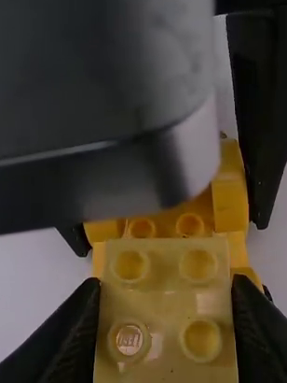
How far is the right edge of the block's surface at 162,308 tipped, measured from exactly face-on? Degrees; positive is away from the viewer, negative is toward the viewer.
-2

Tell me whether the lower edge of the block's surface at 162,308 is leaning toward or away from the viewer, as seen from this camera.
toward

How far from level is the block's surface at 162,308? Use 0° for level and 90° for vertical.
4°

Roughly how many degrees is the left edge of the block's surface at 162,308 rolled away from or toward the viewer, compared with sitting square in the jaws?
1° away

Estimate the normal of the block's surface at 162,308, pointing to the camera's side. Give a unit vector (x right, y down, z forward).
(-0.08, -0.45, -0.89)

